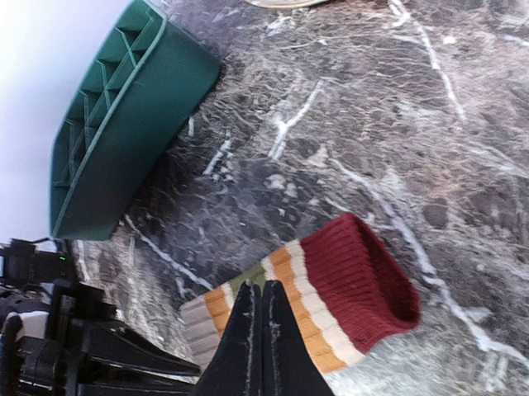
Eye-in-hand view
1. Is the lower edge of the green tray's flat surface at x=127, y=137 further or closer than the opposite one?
further
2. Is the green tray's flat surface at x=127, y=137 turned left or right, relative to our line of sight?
right
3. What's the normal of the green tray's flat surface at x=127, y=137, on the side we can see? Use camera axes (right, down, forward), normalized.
x=0.55, y=0.71, z=-0.44
